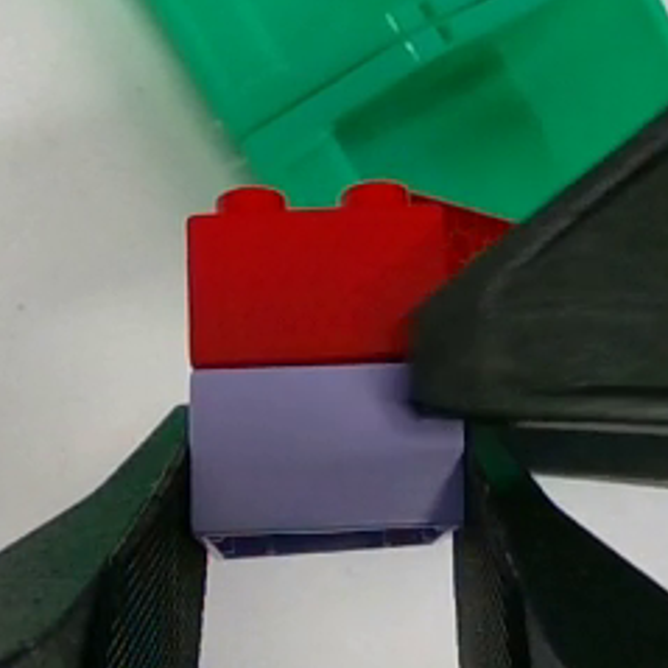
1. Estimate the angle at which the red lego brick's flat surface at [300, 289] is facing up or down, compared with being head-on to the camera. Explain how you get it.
Normal (right, down, forward): (0.01, -0.17, -0.99)
Result: up by 12 degrees
